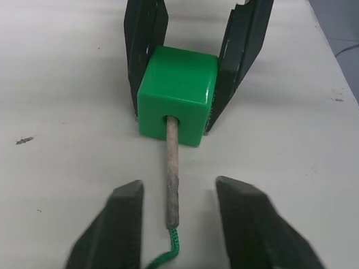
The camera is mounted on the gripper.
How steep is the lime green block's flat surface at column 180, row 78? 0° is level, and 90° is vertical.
4 degrees
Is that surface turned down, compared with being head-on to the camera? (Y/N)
N
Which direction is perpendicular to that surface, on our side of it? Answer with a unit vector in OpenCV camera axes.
(0.09, -0.57, -0.82)
